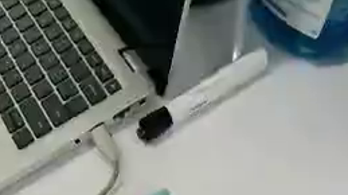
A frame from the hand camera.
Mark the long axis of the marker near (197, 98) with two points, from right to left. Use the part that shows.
(267, 58) and (137, 135)

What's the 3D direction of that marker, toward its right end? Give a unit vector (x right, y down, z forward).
x=0.84, y=-0.40, z=0.37

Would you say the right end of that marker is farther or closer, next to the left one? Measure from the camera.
farther

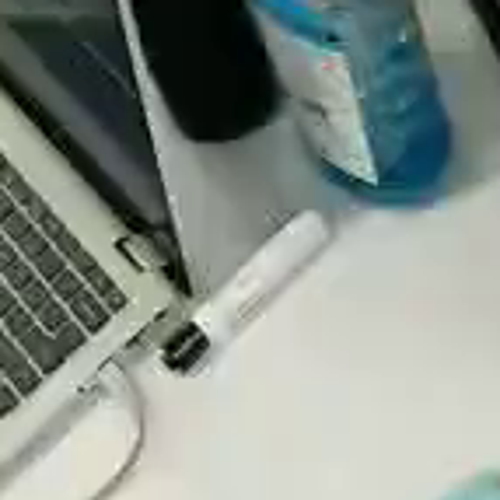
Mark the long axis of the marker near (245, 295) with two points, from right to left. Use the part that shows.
(325, 219) and (168, 368)

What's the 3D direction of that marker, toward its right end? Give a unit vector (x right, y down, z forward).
x=0.76, y=-0.64, z=0.14

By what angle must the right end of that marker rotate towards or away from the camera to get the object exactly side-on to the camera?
turn it 7 degrees towards the camera

